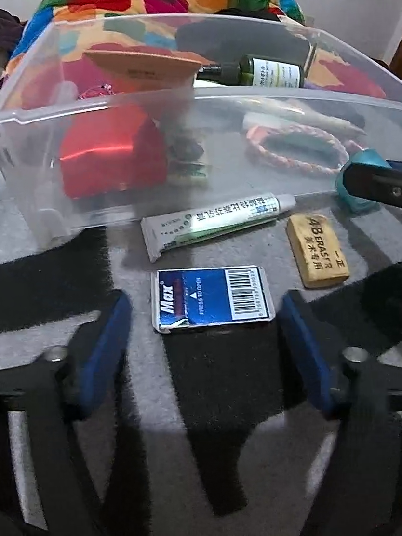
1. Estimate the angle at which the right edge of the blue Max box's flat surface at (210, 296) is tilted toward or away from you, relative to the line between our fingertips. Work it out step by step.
Normal (right, down, forward): x=0.07, y=-0.51, z=-0.86
Line between the fingertips: x=1.00, y=0.01, z=-0.01
Result: Away by 4°
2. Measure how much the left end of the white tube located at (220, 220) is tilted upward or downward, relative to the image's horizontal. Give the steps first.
Ends: left (143, 240); right (296, 201)
Result: Down by 14°
